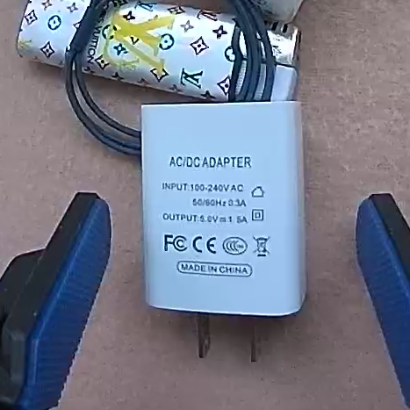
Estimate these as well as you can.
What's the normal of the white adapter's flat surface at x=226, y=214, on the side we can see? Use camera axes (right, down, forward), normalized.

x=-0.27, y=0.10, z=-0.96

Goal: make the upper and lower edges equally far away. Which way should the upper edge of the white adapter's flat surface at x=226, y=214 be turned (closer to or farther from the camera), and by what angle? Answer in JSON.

{"turn": "farther", "degrees": 7}

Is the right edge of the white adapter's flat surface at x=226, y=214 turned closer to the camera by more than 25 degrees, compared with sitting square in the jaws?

no

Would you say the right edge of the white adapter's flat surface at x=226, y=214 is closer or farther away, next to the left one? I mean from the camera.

closer

